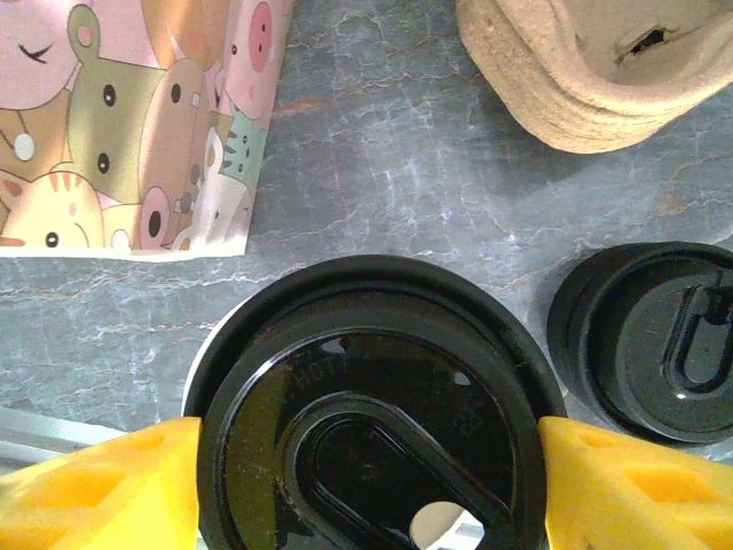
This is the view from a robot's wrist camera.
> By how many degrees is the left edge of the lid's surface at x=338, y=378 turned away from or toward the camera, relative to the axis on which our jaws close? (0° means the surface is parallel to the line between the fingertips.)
0°
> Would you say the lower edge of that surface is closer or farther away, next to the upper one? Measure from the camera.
farther away
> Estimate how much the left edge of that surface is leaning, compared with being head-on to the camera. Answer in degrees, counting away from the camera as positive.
4
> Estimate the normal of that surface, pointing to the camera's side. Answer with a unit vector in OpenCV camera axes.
x=-0.01, y=0.08, z=-1.00
